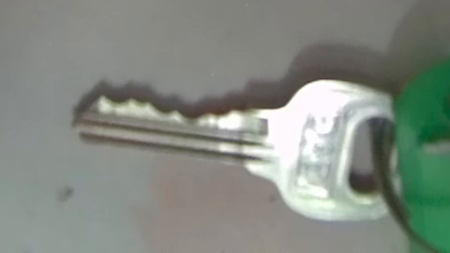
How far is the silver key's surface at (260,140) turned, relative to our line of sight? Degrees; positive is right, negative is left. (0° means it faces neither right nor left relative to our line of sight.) -2
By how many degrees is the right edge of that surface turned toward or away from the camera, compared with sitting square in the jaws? 5 deg toward
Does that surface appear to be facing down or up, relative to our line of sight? down
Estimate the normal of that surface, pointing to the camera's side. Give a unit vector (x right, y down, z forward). (-0.08, 0.64, -0.76)
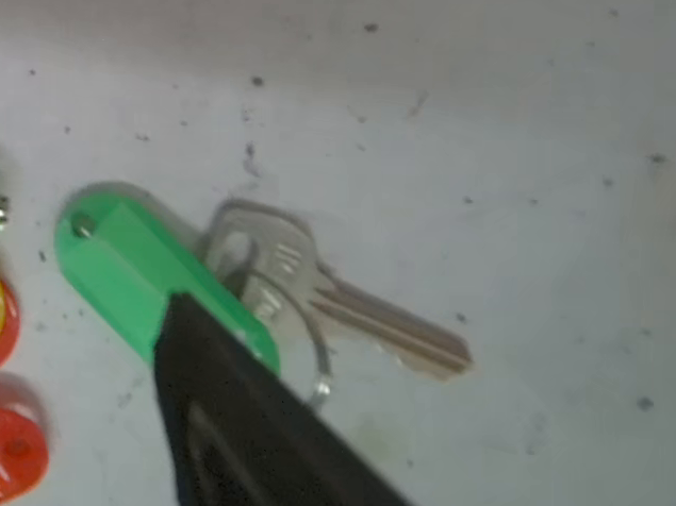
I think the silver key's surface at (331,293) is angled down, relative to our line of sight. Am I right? yep
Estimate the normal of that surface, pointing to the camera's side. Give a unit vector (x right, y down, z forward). (0.40, 0.38, -0.83)
